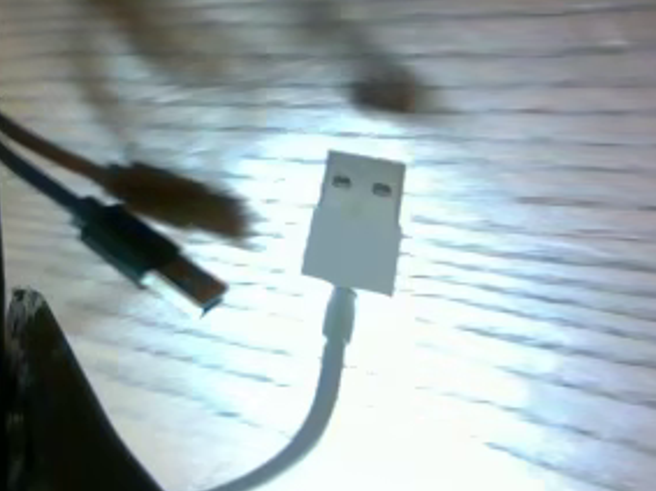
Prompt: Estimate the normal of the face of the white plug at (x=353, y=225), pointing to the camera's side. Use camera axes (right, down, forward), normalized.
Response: [-0.17, 0.48, -0.86]

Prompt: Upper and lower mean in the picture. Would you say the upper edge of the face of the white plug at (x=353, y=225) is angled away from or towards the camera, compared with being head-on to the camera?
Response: towards the camera

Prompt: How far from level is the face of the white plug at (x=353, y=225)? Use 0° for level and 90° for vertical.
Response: 0°

